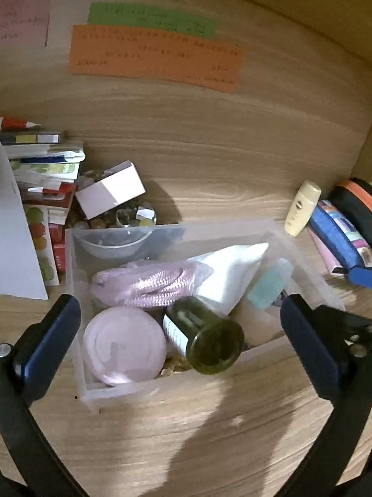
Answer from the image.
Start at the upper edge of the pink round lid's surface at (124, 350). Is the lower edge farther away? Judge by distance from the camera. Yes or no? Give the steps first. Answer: Normal (right, down, forward): (0.22, -0.52, -0.83)
Result: No
